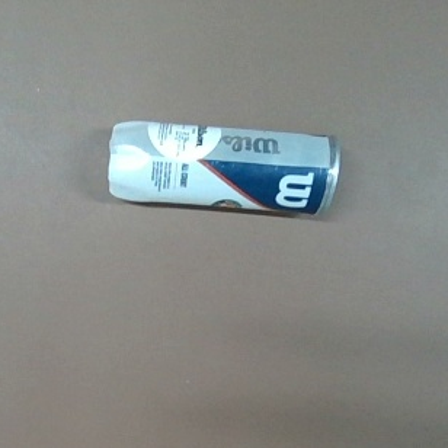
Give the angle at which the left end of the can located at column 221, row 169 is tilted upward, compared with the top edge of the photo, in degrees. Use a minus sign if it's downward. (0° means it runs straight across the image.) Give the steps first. Ends: left column 109, row 159; right column 337, row 180
Result: 5
